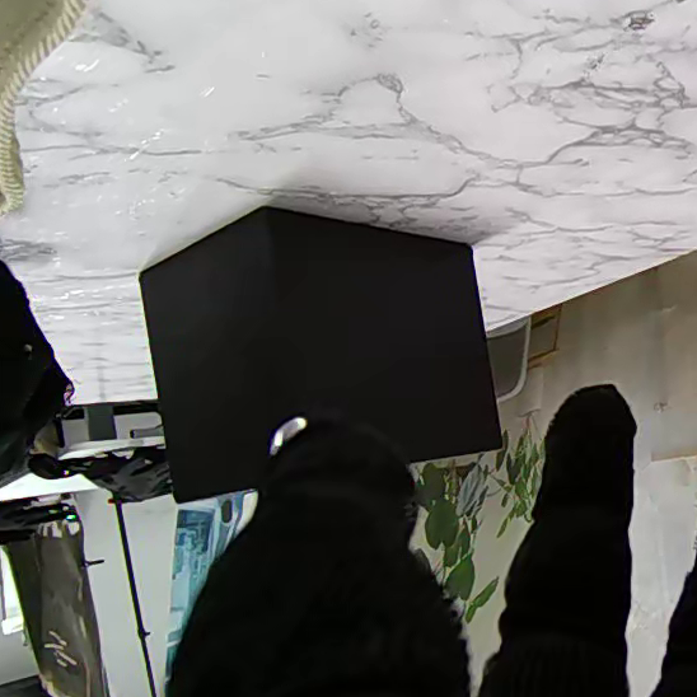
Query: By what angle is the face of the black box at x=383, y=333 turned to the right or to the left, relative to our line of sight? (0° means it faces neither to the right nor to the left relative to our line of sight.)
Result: Right by 35°
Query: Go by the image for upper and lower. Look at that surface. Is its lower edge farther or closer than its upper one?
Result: Closer
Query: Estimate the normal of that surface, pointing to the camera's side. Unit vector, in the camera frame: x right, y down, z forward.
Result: x=0.53, y=-0.18, z=-0.83
